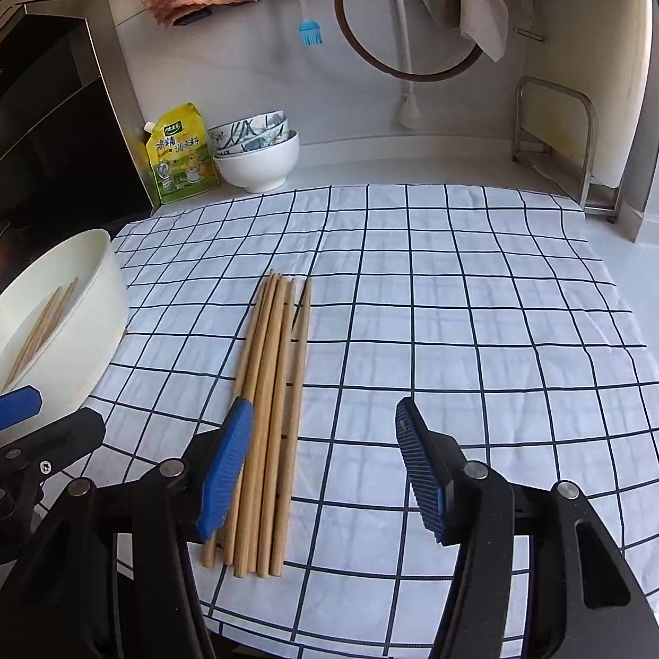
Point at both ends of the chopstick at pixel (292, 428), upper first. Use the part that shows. (310, 277) and (277, 576)
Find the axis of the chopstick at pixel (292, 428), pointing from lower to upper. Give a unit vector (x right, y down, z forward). (0.04, -0.75, 0.66)
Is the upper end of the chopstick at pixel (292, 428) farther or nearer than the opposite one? farther
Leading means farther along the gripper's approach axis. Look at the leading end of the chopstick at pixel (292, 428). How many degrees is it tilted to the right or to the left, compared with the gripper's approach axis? 4 degrees right
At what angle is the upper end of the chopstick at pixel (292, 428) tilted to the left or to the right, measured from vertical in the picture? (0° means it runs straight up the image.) 6 degrees right
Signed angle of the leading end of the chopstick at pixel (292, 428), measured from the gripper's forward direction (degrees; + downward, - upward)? -34
